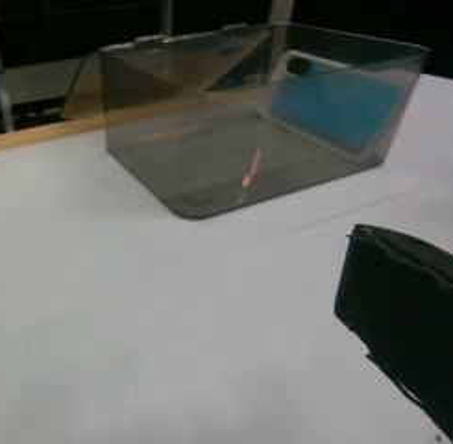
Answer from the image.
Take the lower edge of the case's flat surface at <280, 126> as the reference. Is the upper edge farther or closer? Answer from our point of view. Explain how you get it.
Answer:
Normal (right, down, forward): [0.58, 0.53, -0.62]
Result: Closer
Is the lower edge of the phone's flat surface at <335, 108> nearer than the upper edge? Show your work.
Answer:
Normal (right, down, forward): [0.59, 0.52, -0.61]
Result: No
